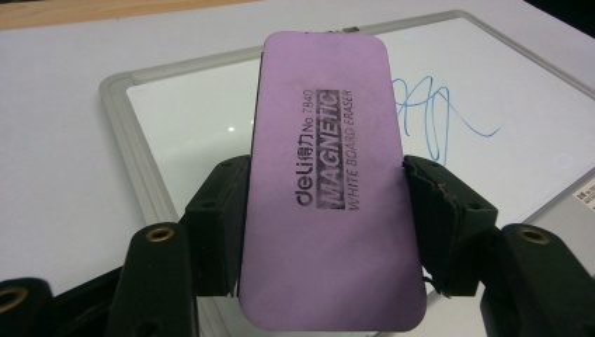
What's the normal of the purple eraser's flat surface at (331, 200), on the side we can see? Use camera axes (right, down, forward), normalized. (0.04, -0.40, -0.91)
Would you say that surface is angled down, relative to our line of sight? no
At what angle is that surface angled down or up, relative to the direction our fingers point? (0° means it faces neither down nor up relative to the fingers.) 41 degrees up
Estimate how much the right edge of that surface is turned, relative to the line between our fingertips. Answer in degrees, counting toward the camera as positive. -3
